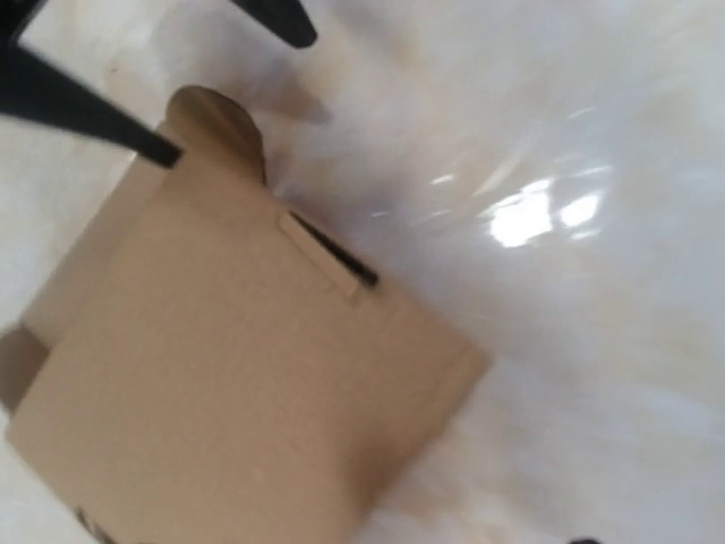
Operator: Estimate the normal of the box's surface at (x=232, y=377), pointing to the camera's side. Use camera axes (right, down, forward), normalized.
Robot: [-0.18, -0.12, -0.98]
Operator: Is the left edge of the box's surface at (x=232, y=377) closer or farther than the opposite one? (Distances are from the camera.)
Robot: farther
